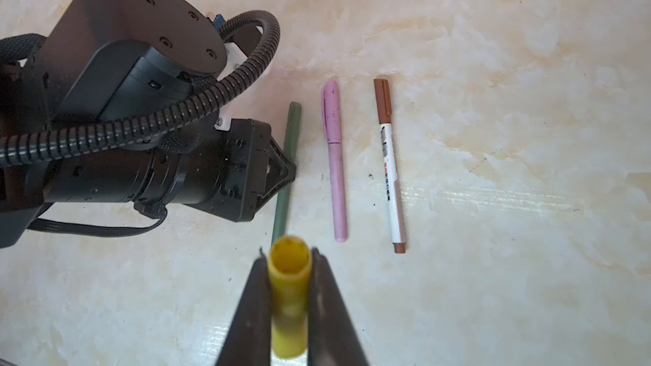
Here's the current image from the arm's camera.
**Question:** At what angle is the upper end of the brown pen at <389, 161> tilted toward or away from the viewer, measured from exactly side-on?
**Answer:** 6 deg away.

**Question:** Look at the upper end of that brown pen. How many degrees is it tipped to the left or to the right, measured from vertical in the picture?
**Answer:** 6 deg left.

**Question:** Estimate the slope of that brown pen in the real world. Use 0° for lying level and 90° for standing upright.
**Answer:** 1 deg.

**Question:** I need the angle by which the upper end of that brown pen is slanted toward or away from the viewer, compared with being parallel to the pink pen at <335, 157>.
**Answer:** 1 deg away.

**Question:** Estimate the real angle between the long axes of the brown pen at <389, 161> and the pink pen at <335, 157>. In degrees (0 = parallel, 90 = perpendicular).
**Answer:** 1 deg.

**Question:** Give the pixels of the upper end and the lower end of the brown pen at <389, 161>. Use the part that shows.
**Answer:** <380, 78> and <400, 253>

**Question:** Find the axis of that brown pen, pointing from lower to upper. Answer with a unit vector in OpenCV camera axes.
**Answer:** [-0.05, -1.00, 0.05]

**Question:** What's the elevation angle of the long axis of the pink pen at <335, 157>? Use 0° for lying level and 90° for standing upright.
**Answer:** 2 deg.

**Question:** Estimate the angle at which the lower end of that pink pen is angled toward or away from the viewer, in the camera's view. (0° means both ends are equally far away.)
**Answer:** 5 deg toward.

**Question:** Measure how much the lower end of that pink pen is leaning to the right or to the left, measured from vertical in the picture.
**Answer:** 4 deg right.

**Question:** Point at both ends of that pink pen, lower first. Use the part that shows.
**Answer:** <341, 242> and <329, 80>

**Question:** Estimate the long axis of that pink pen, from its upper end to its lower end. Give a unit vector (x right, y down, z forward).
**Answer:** [0.06, 1.00, -0.03]

